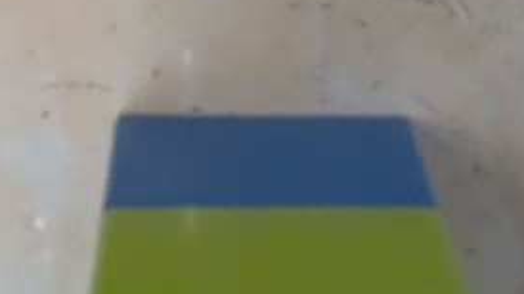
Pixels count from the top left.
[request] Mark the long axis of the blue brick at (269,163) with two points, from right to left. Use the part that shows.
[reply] (432,161) and (106,164)
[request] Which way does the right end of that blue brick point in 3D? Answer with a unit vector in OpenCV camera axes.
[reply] (1.00, -0.01, 0.03)
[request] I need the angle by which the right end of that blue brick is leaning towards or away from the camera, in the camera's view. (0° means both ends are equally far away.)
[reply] 2 degrees away
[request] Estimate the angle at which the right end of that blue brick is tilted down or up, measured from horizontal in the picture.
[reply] 1 degree up
